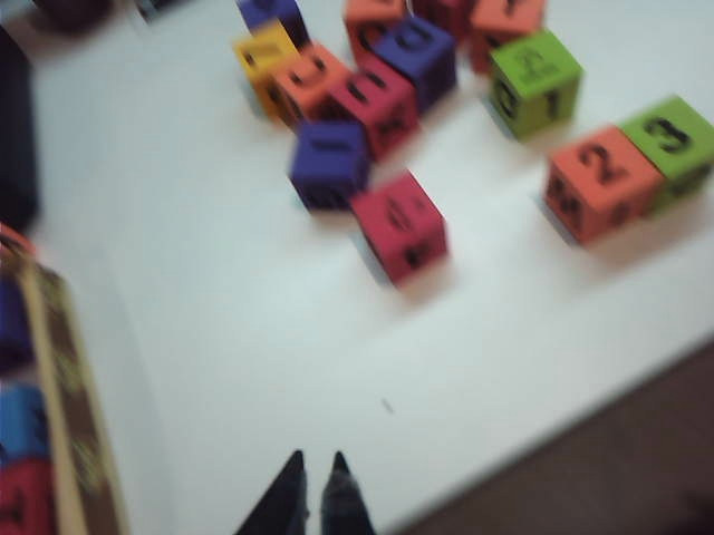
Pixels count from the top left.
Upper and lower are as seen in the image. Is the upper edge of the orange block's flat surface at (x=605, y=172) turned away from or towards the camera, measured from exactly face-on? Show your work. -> Normal (right, down, forward): [-0.21, -0.40, -0.89]
Result: Away
